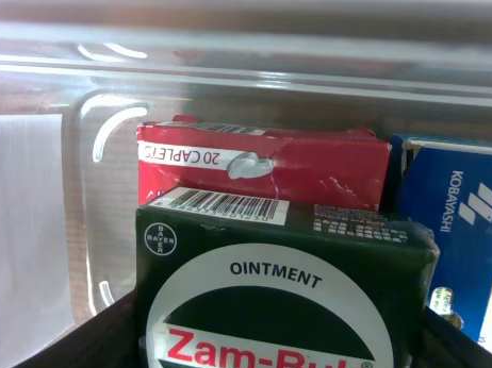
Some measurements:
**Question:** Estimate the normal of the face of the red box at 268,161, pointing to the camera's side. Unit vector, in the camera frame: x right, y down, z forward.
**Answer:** (-0.16, 0.13, -0.98)

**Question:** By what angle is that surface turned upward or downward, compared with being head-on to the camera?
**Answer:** downward by 4°

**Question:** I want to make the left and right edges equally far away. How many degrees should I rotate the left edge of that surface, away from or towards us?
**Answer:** turn it towards us by 5°

